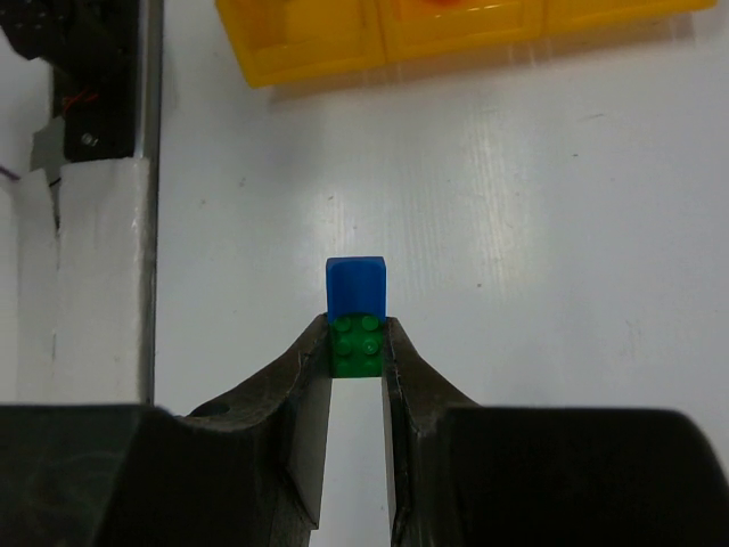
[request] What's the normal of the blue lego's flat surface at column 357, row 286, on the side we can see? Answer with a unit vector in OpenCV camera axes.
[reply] [0.07, 0.42, -0.91]
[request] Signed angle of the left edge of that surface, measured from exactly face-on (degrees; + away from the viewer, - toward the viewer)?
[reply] -3
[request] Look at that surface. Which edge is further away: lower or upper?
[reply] the lower edge
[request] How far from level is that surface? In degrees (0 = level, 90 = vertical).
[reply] 36°
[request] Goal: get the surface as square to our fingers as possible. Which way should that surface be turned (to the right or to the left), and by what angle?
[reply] turn it 6° to the left
